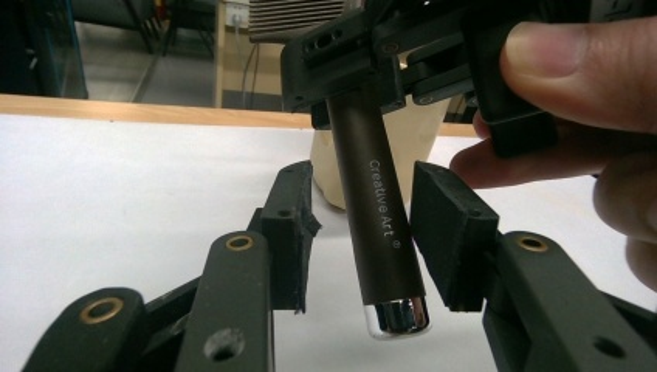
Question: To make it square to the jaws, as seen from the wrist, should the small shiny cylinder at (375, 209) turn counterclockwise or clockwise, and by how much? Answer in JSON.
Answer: {"turn": "CW", "degrees": 12}

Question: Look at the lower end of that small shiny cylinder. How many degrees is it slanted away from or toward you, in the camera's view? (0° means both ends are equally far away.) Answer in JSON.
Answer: {"direction": "toward", "degrees": 15}

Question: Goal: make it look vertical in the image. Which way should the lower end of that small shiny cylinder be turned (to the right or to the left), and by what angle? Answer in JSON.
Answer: {"turn": "left", "degrees": 12}

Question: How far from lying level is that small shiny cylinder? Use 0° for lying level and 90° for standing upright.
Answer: 35°

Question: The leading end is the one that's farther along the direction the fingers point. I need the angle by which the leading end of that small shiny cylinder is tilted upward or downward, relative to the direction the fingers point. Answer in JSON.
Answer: {"direction": "up", "degrees": 53}

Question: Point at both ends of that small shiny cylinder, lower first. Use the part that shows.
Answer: (403, 336) and (349, 90)

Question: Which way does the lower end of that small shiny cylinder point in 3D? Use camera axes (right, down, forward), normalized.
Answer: [0.17, 0.93, -0.32]

